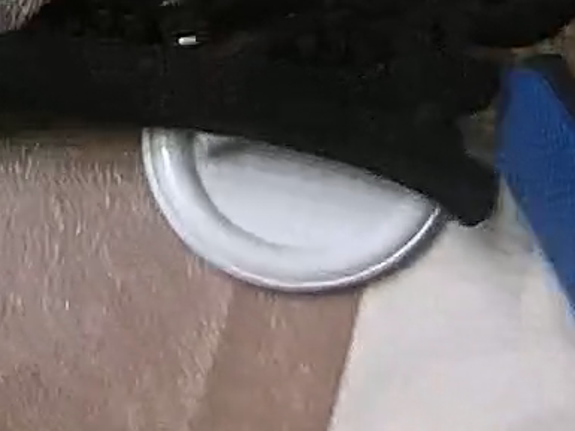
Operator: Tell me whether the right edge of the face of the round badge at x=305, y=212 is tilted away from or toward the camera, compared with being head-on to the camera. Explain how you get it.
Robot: Normal (right, down, forward): [0.23, -0.22, -0.95]
Result: Away
